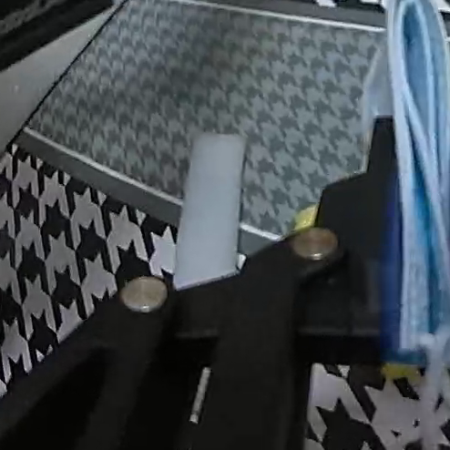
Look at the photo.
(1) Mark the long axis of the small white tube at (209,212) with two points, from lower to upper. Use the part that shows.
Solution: (203,293) and (219,130)
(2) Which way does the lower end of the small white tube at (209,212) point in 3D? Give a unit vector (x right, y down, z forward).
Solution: x=-0.09, y=0.85, z=-0.52
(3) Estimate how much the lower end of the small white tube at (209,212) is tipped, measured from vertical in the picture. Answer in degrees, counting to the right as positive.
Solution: -5
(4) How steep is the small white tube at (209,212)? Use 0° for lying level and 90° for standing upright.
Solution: 6°
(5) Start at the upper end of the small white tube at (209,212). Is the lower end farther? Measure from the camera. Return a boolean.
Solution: False
